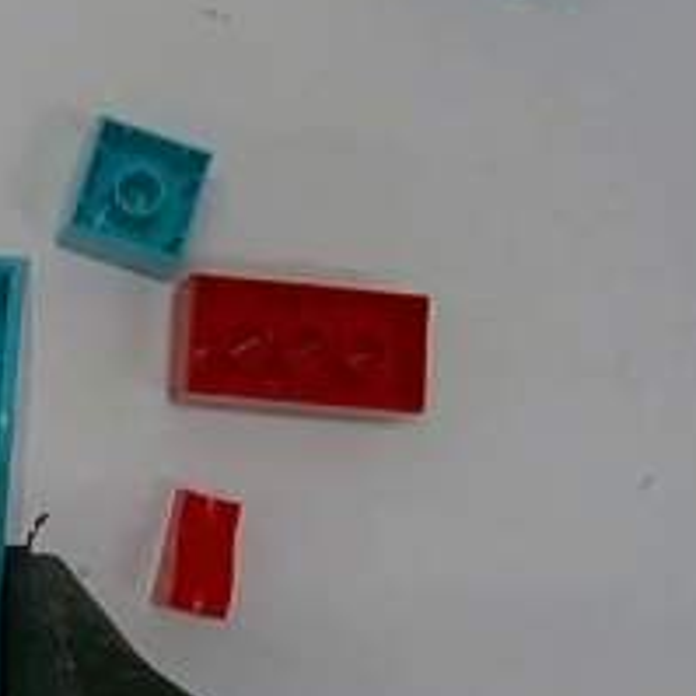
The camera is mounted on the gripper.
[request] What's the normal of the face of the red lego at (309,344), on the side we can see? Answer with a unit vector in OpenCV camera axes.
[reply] (0.37, -0.07, -0.93)
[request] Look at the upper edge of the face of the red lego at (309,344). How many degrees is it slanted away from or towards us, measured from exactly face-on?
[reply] Away from us by 5 degrees
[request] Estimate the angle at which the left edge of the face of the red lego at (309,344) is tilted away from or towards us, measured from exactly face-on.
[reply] Towards us by 20 degrees
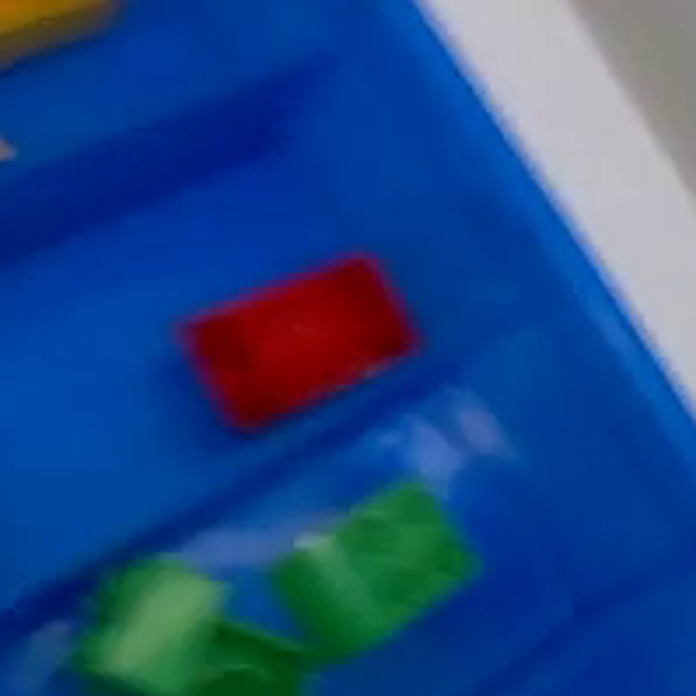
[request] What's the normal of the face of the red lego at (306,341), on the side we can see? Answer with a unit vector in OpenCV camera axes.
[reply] (0.41, -0.37, -0.84)
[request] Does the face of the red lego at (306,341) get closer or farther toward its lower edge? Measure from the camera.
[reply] Closer
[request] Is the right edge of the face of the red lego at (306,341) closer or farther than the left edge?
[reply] Farther
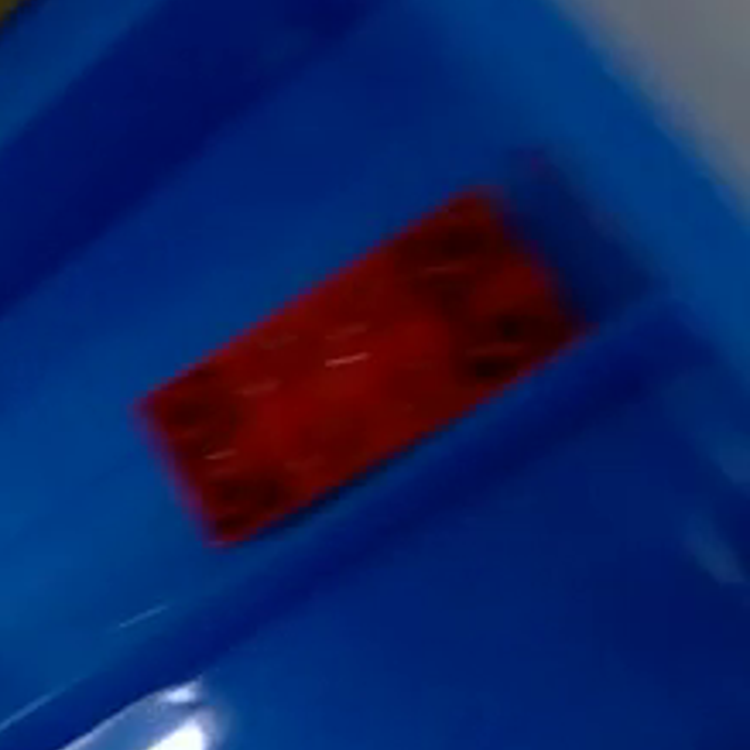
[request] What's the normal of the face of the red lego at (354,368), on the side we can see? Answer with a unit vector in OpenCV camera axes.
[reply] (-0.10, -0.12, -0.99)
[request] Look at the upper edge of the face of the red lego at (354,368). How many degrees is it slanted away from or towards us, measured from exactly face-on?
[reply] Away from us by 7 degrees
